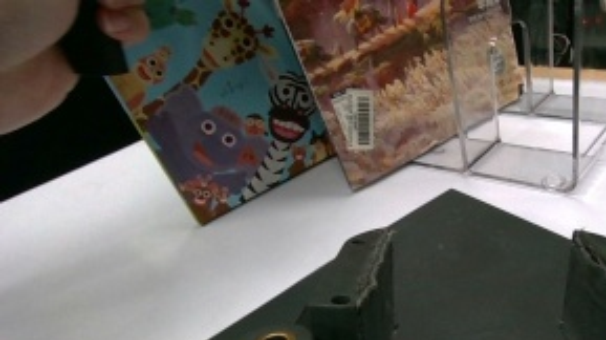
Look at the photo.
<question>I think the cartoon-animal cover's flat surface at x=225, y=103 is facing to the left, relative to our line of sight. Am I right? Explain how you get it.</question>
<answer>Normal (right, down, forward): [0.42, 0.19, -0.89]
Result: No.</answer>
